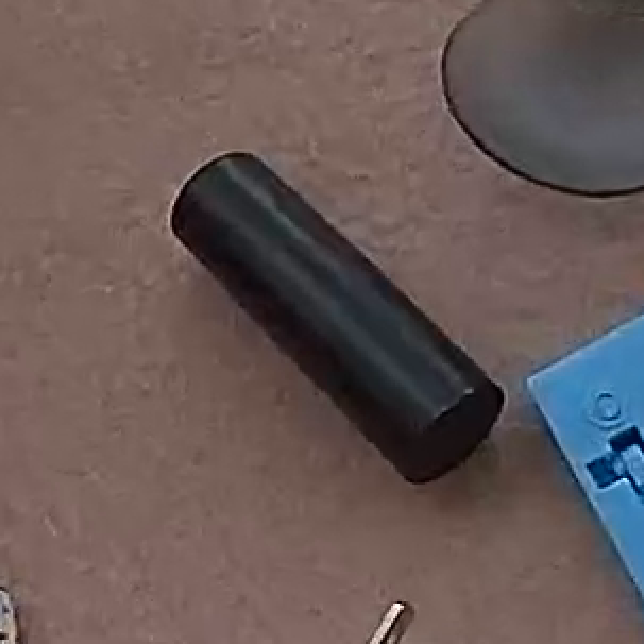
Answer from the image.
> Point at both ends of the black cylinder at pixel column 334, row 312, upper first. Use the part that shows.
column 194, row 174 and column 471, row 452
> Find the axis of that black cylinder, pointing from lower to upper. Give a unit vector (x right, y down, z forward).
(-0.62, -0.63, 0.46)
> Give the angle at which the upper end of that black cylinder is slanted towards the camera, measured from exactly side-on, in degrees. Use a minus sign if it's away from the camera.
-28
